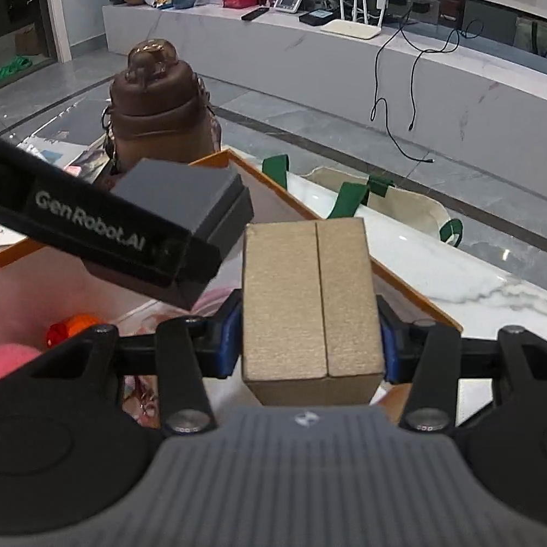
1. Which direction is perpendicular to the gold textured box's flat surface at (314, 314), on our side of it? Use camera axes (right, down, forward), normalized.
(-0.09, -0.48, -0.87)
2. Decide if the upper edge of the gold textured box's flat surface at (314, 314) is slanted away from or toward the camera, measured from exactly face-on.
Away from the camera
